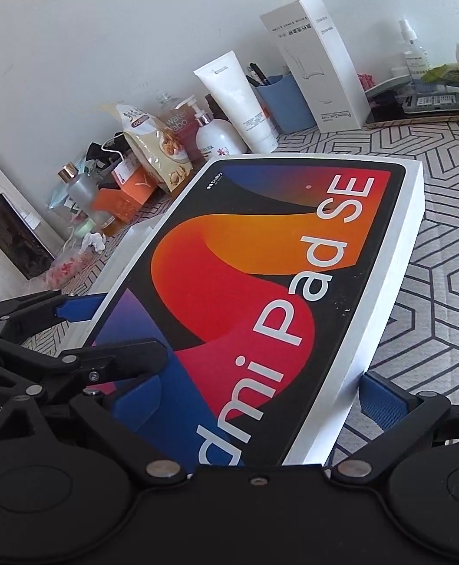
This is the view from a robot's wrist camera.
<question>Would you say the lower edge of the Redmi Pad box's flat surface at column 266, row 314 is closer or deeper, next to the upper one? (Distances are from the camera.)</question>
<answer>Closer.</answer>
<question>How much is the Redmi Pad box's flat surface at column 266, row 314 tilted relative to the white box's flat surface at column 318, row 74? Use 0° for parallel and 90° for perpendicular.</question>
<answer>87°.</answer>
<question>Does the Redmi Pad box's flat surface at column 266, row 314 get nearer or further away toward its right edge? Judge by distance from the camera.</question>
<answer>Nearer.</answer>
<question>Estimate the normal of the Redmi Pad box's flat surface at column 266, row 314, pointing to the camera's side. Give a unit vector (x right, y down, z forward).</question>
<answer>x=-0.45, y=-0.57, z=-0.69</answer>
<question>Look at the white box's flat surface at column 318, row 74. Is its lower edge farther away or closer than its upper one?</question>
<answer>Farther away.</answer>
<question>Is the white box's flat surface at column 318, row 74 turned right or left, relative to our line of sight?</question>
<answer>Left.</answer>
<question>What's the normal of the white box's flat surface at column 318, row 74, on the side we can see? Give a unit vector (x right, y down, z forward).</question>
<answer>x=-0.55, y=0.76, z=-0.35</answer>
